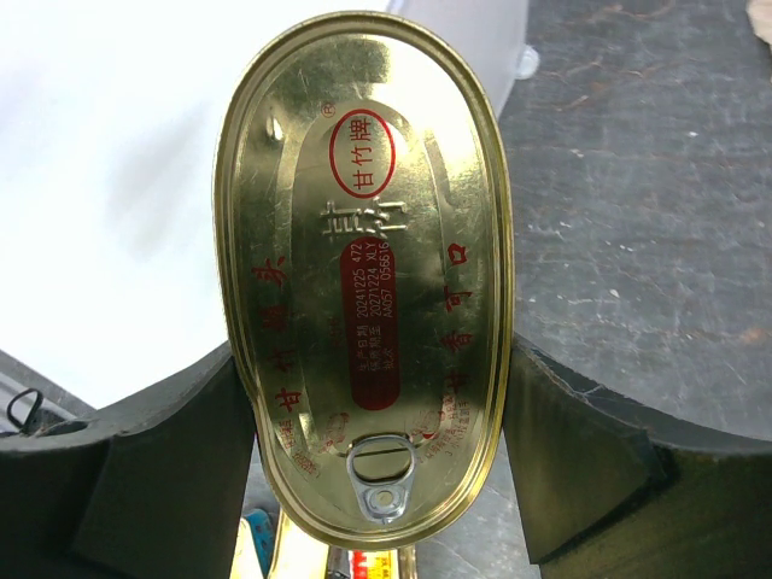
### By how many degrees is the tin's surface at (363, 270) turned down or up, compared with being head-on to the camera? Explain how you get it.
Normal (right, down, forward): [0.12, 0.16, -0.98]
Result: 7 degrees down

